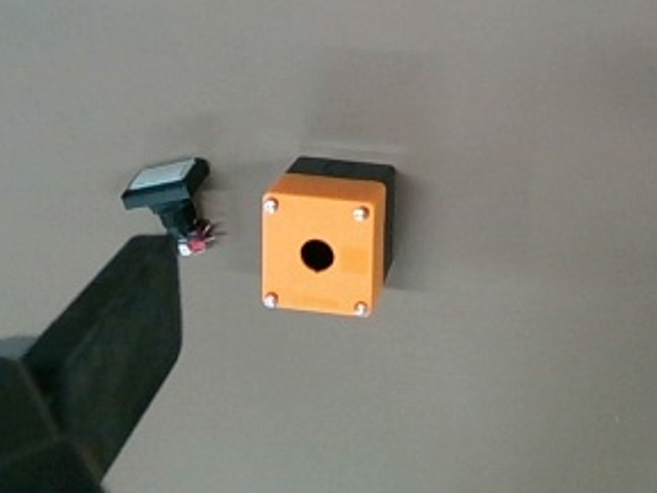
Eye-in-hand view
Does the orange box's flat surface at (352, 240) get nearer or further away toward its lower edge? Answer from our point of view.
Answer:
further away
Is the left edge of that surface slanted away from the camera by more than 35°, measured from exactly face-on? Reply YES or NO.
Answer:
NO
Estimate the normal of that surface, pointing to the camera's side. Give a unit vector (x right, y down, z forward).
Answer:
[-0.27, 0.44, -0.86]
